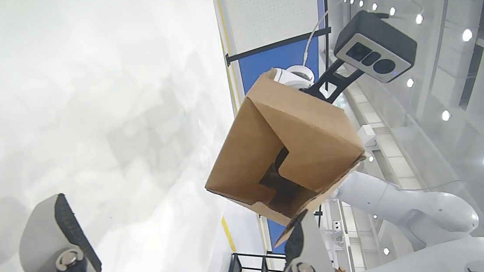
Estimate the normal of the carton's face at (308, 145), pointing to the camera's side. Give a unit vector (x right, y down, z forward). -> (-0.14, 0.38, -0.91)
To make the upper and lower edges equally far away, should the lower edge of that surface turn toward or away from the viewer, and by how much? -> turn it 25° toward the viewer
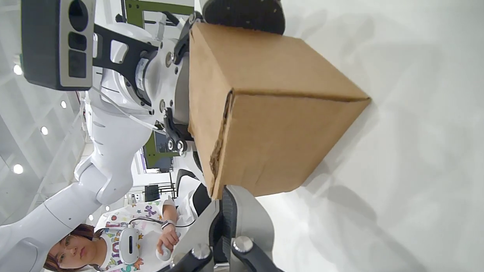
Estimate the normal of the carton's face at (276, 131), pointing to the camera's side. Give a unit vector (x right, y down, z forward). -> (0.35, 0.61, -0.71)
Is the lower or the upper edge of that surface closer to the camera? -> upper
